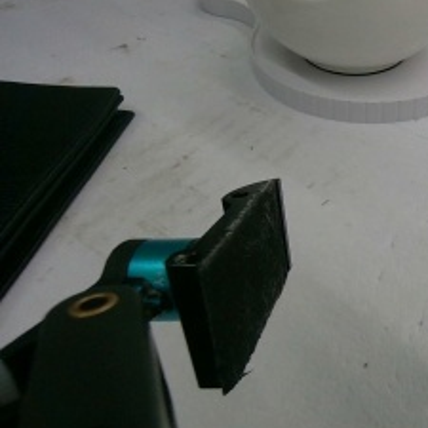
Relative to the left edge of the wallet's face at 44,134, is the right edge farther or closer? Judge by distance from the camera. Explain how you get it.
Normal (right, down, forward): x=-0.26, y=-0.67, z=-0.69
Result: closer
